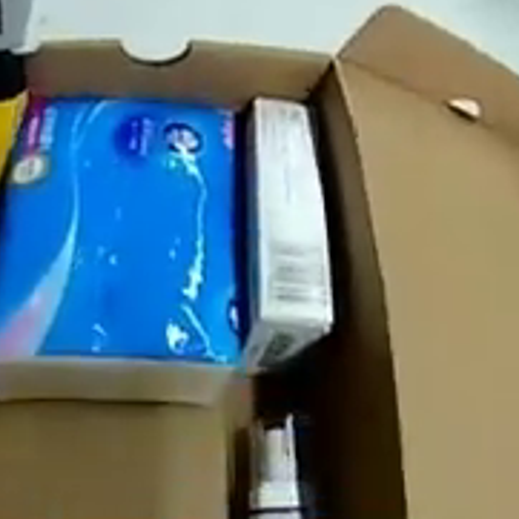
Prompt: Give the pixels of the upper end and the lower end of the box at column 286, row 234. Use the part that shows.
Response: column 276, row 98 and column 292, row 371

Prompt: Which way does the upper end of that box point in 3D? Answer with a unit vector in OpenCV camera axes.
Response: [-0.01, -0.86, 0.50]

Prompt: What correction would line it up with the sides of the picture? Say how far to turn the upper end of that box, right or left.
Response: turn it right by 3°

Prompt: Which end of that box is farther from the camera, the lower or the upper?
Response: upper

